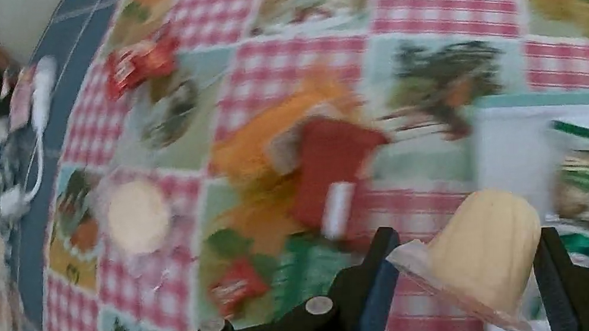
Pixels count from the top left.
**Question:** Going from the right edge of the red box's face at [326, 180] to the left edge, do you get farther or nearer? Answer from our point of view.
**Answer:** Farther.

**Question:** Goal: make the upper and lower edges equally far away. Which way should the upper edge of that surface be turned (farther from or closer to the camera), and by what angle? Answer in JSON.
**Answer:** {"turn": "farther", "degrees": 5}

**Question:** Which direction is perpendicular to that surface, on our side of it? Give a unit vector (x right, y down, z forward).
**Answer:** x=-0.29, y=0.04, z=-0.96

